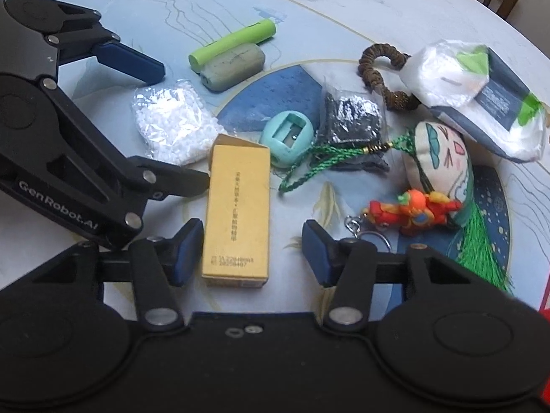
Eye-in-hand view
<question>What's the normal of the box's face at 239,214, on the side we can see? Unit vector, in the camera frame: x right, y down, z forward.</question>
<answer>[0.11, -0.36, -0.93]</answer>
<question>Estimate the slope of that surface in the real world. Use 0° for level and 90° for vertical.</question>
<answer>0°.</answer>
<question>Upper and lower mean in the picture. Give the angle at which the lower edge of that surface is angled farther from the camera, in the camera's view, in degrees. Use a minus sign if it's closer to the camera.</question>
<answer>-20</answer>
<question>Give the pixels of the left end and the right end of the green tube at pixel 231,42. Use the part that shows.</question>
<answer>188,61 and 275,25</answer>
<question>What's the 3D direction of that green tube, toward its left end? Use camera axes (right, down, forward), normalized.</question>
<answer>[-0.73, 0.56, -0.39]</answer>
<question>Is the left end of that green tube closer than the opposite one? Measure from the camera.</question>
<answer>Yes.</answer>
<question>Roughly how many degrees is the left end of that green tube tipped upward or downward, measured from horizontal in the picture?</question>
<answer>22° down.</answer>
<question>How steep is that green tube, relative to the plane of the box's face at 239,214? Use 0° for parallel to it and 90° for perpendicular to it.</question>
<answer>4°.</answer>
